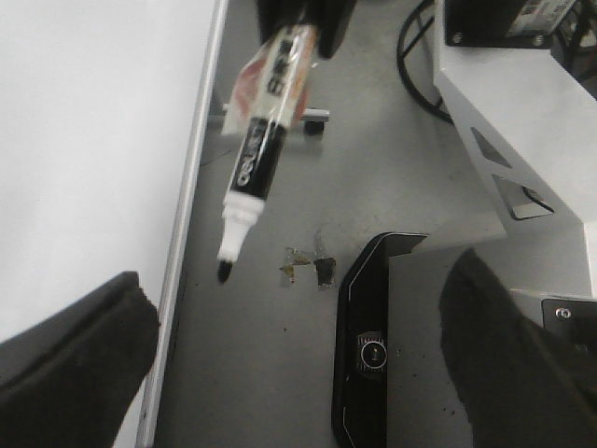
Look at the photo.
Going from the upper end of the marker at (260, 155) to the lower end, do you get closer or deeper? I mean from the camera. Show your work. Ends: lower (220, 282); upper (300, 20)
Axis, upper to lower (right, down, forward): [-0.27, 0.96, -0.10]
Result: Closer
